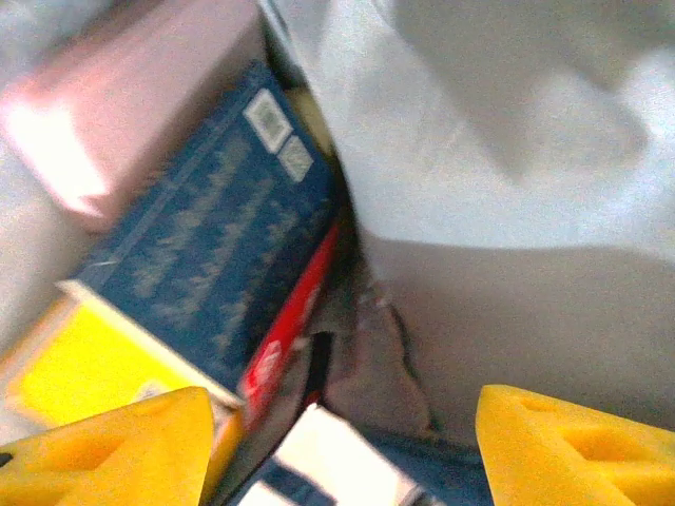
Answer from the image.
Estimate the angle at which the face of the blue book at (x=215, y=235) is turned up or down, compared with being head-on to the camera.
up by 10°

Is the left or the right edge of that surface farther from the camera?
right

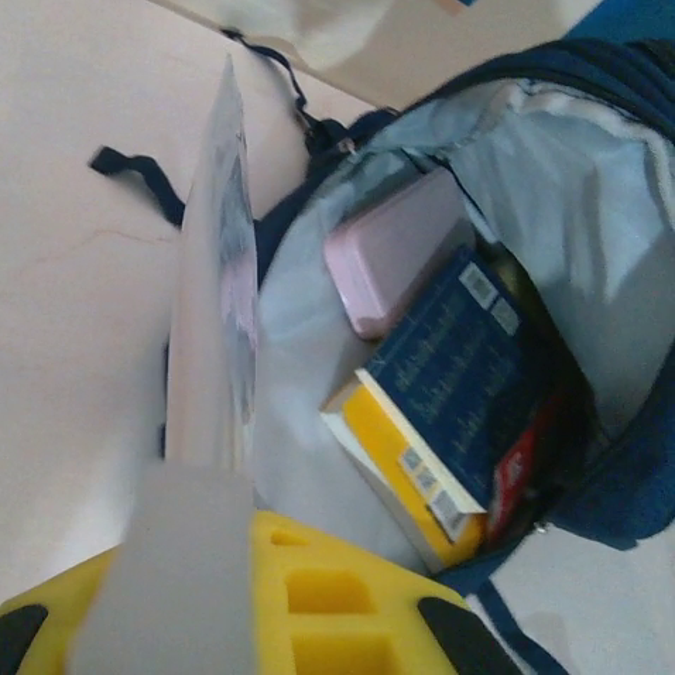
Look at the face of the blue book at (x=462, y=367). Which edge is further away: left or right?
right

